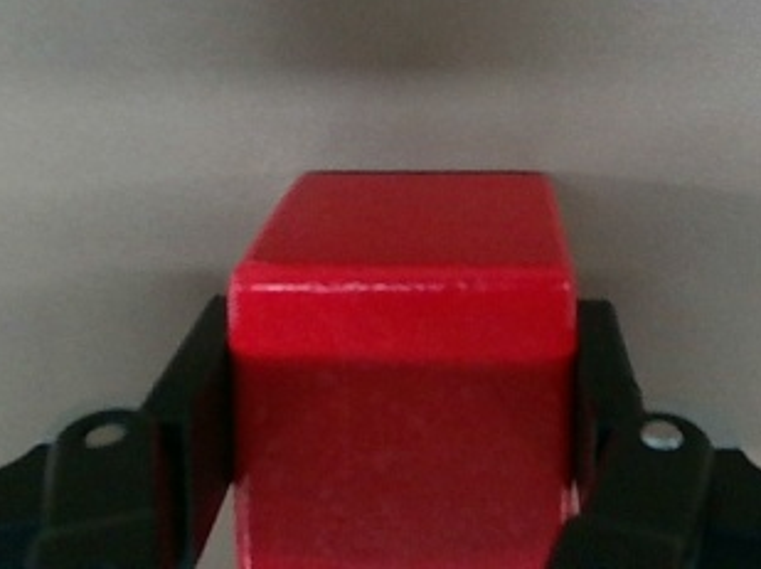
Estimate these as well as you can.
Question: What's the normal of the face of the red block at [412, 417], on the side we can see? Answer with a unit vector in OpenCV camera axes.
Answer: [-0.05, 0.37, -0.93]

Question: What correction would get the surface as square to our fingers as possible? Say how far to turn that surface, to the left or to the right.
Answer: turn it to the left by 2 deg

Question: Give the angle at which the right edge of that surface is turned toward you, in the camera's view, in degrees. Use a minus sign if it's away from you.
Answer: 1

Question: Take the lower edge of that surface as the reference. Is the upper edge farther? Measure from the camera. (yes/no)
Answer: no

